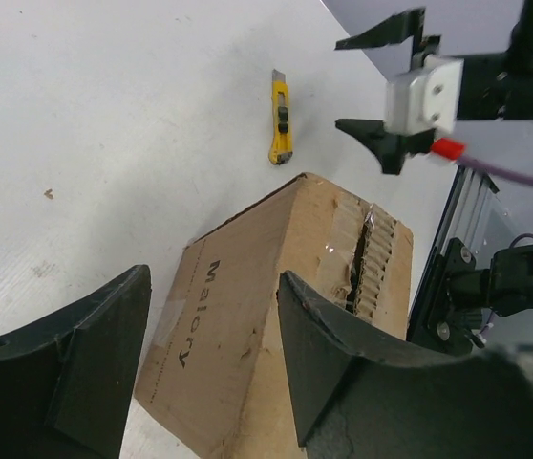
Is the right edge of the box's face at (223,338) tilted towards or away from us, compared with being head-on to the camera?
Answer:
Towards
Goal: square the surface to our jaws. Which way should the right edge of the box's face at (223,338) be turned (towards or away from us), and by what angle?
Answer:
Turn it away from us by 60°
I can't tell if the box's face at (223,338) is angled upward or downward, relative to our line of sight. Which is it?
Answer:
Up
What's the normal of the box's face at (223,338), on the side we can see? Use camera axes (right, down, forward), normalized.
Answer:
[-0.83, -0.39, -0.40]
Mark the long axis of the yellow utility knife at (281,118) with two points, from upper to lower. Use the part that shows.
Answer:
(279,69) and (282,164)
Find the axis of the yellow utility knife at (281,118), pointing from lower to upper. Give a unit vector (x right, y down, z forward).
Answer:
[-0.01, -0.94, 0.35]
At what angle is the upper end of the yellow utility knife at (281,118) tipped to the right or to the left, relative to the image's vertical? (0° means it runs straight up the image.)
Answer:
Left by 2°
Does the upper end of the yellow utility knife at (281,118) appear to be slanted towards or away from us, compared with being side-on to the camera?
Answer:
Away
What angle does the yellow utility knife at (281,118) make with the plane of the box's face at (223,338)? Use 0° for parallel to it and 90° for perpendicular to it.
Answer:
14°
